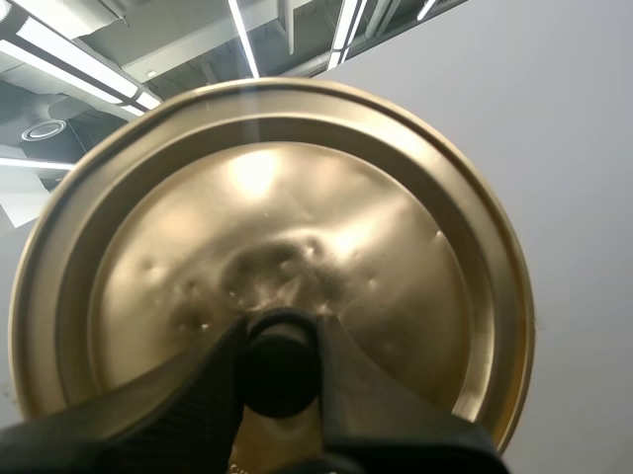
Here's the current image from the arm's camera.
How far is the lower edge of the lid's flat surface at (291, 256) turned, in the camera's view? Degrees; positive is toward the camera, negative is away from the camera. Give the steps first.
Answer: Normal (right, down, forward): [0.04, 0.01, -1.00]
Result: -3
